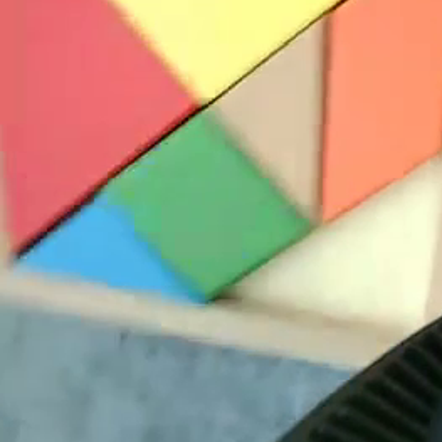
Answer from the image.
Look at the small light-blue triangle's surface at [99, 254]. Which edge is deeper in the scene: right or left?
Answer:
the left edge
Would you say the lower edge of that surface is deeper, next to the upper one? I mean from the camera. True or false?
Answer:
true
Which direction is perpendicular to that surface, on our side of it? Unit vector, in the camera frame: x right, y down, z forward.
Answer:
(-0.45, 0.41, -0.79)
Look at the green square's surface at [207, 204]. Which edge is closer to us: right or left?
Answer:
the right edge
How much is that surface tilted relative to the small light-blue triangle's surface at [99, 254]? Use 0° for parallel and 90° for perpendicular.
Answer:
0°
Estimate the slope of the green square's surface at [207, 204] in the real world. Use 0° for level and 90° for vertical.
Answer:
1°
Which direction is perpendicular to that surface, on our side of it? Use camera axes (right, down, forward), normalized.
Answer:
(-0.45, 0.41, -0.80)
